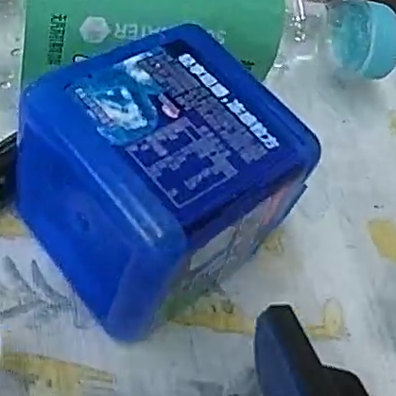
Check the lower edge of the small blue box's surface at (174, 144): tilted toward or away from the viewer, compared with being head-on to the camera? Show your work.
Normal (right, down, forward): (0.26, -0.53, -0.81)
Result: toward
